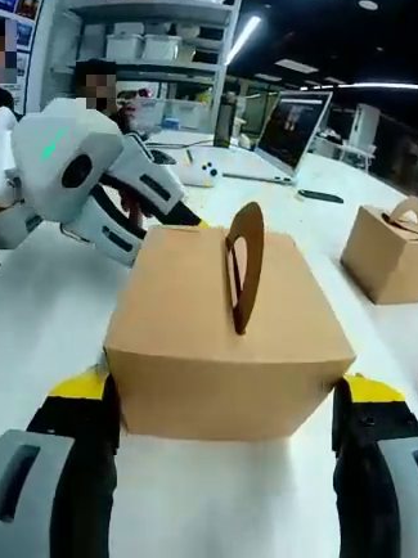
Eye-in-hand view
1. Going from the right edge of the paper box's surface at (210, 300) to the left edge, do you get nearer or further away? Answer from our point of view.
Nearer.
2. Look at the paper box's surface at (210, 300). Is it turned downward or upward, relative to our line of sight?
Up.
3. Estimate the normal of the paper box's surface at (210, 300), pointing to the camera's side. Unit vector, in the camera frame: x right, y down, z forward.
x=0.11, y=-0.78, z=-0.62
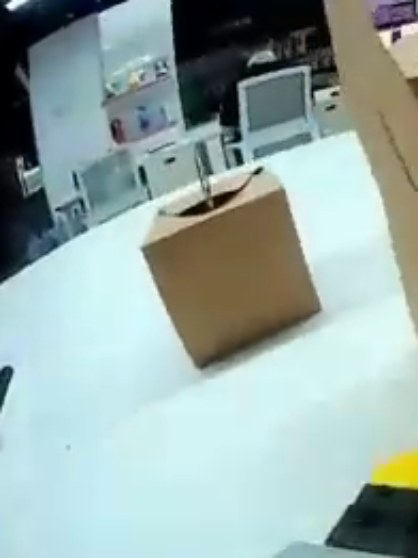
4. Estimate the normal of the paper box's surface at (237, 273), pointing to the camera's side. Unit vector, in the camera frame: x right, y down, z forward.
x=0.04, y=0.34, z=-0.94
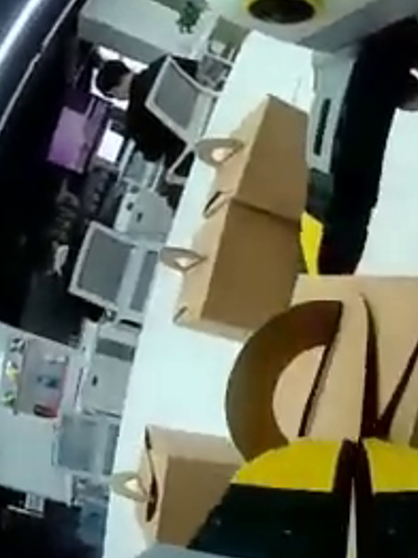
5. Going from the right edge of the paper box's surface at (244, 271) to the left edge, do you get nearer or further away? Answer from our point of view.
Nearer.
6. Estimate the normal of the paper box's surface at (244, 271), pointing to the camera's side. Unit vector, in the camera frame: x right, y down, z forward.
x=0.28, y=-0.10, z=-0.95
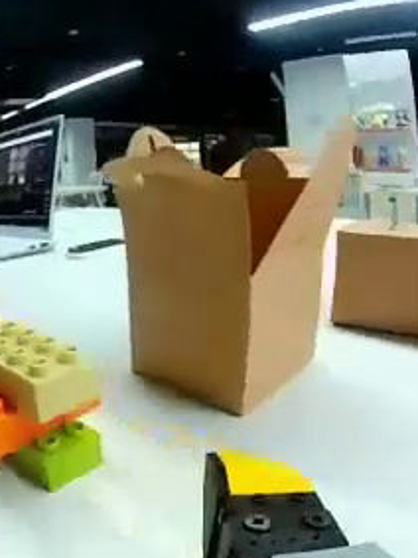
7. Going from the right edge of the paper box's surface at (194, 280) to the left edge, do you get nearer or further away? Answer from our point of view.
Further away.
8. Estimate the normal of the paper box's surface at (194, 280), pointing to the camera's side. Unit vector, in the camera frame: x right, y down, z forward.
x=-0.59, y=0.26, z=-0.76
